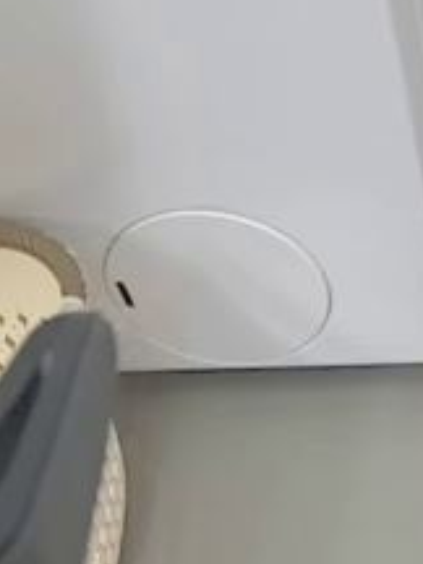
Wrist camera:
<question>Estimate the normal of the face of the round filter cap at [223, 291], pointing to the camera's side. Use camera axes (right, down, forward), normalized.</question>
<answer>(-0.19, 0.73, -0.65)</answer>
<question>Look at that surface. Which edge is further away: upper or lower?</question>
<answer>The lower edge</answer>
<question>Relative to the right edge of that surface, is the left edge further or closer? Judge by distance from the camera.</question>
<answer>Further</answer>
